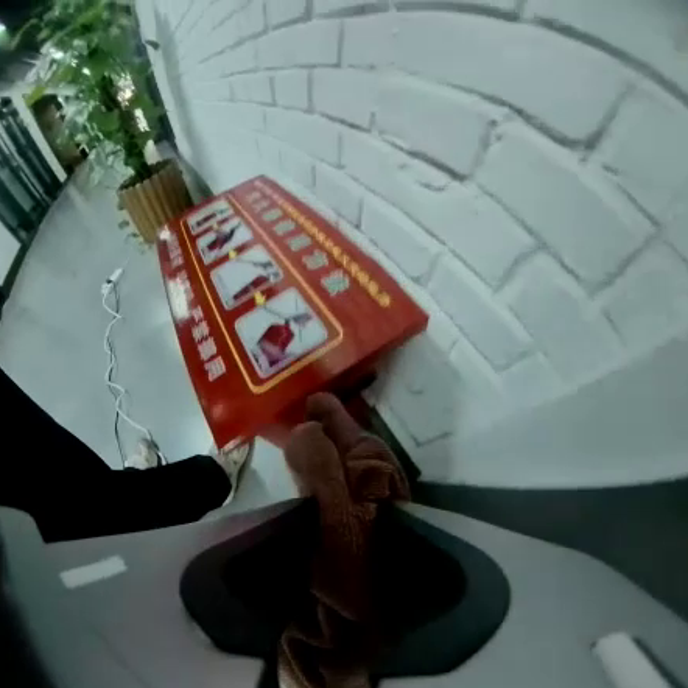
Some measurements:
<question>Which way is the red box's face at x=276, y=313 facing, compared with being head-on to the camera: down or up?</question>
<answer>Up.</answer>
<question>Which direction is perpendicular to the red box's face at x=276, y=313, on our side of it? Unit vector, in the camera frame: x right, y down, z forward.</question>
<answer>(-0.06, -0.49, -0.87)</answer>
